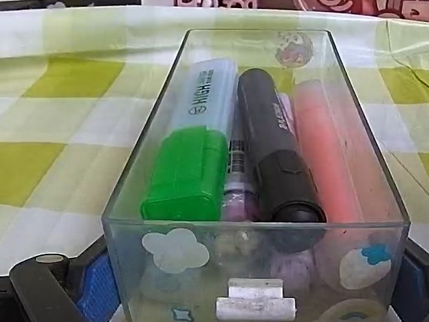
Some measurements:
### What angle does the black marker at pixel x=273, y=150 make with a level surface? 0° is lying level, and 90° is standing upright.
2 degrees

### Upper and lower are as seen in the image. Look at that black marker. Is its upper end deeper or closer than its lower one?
Deeper

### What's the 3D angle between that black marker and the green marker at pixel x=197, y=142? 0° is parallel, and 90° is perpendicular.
8 degrees

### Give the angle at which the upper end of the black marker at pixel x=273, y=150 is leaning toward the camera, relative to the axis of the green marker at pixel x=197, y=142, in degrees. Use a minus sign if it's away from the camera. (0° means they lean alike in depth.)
-2

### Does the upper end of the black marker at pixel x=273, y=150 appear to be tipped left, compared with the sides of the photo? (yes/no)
Yes

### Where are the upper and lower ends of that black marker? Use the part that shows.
x=250, y=69 and x=296, y=231

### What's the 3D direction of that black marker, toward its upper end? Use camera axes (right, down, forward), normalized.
[-0.03, -0.48, 0.87]

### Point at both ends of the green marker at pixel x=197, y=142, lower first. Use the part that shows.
x=177, y=228 and x=218, y=55

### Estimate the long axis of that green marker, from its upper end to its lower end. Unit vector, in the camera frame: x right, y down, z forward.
[-0.09, 0.53, -0.84]

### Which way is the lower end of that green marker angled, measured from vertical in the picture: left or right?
Left

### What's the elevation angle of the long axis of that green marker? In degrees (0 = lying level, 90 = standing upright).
1 degree

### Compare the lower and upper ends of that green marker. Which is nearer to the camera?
The lower end

